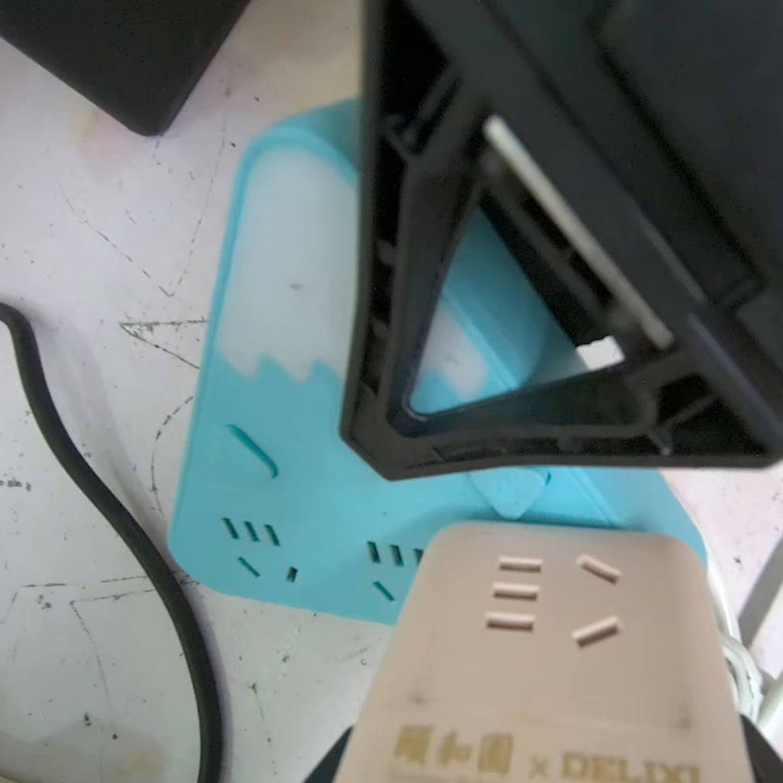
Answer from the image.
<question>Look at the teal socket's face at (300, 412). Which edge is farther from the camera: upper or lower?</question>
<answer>The lower edge</answer>
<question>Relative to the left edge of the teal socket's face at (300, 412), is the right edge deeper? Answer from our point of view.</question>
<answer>No</answer>
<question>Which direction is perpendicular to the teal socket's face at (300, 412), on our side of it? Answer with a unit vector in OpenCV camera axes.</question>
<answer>[-0.45, 0.39, -0.80]</answer>
